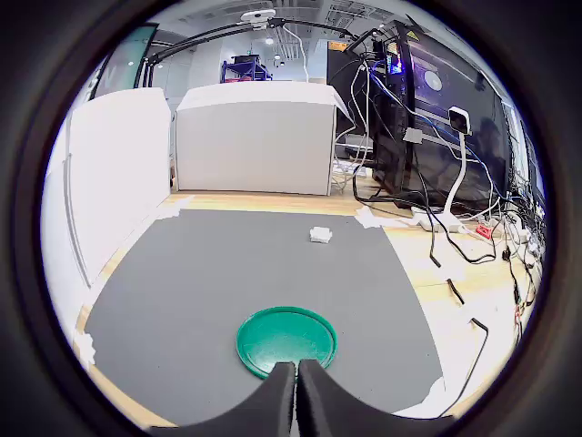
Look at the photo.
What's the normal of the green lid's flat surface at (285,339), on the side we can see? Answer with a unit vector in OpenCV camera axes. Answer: x=0.02, y=-0.90, z=-0.44
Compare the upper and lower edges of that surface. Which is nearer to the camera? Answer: the lower edge
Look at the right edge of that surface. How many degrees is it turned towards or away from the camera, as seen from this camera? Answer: away from the camera by 1°
